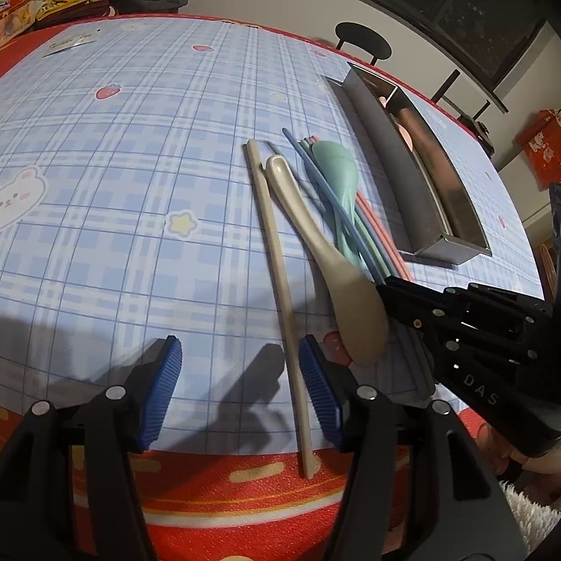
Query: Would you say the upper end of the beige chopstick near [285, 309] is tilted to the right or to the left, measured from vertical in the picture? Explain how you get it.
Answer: Ends: upper [249, 140]; lower [309, 479]
Result: to the left
